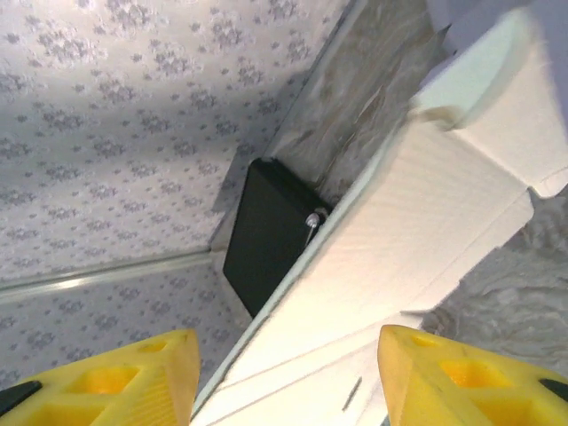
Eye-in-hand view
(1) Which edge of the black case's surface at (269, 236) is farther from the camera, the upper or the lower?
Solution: Lower.
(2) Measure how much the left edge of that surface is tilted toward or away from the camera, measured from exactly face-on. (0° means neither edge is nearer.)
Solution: Away by 56 degrees.
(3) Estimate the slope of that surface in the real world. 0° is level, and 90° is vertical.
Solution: 1 degree.
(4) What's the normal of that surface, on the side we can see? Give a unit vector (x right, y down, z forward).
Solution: x=-0.79, y=0.11, z=-0.60
